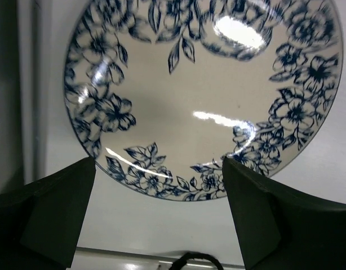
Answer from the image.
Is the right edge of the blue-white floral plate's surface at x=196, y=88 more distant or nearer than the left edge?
More distant.
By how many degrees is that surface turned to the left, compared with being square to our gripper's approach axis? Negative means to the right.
-3
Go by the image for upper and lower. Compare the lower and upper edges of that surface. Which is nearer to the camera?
Upper.
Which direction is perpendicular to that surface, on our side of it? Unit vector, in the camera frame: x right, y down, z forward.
(0.08, 0.53, -0.84)
